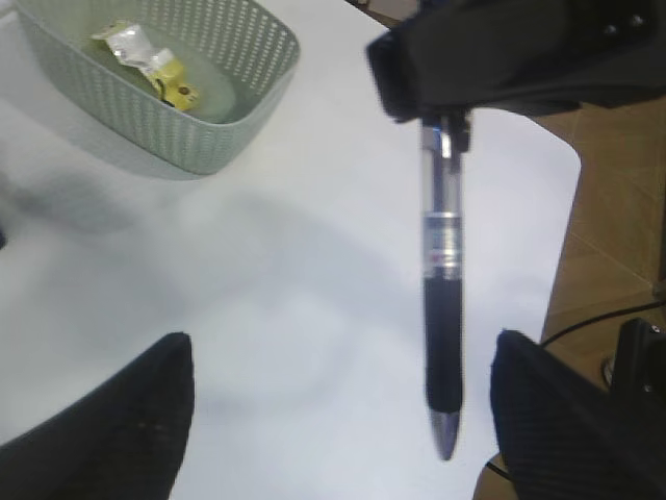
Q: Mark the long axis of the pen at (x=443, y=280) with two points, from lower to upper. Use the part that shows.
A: (x=447, y=460) and (x=441, y=113)
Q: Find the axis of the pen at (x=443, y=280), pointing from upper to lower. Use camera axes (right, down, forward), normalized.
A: (0.06, 0.97, 0.25)
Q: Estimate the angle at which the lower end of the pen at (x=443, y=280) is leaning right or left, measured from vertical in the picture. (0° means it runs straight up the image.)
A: Right by 1°
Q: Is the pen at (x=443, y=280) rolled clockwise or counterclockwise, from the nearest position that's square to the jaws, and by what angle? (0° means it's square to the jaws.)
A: Counterclockwise by 4°
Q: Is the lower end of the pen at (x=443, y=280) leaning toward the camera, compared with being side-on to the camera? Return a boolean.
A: False
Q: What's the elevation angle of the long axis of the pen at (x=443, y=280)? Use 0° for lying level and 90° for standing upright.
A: 38°
